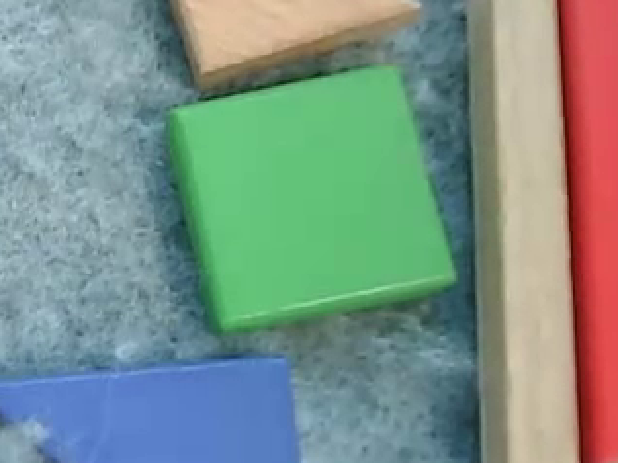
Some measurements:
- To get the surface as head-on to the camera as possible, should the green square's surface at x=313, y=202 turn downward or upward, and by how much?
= Turn it 18 degrees down
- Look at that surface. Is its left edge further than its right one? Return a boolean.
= False
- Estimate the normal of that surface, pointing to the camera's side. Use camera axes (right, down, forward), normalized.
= (0.23, -0.28, -0.93)
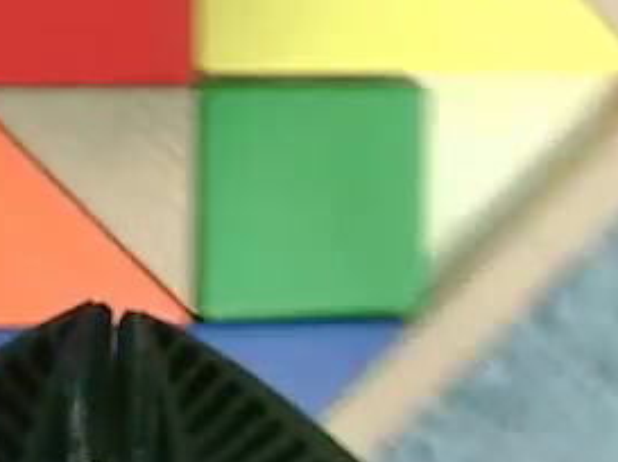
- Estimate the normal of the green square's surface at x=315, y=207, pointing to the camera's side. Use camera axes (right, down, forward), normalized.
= (0.20, 0.18, -0.96)
